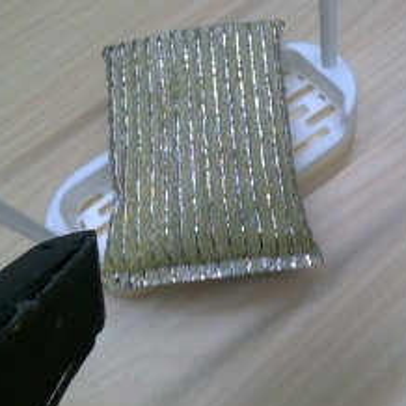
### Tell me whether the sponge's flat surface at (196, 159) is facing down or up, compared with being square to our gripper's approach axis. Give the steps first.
Normal (right, down, forward): [-0.21, -0.37, -0.91]
Fingers: [0.14, -0.25, 0.96]
Result: Up.

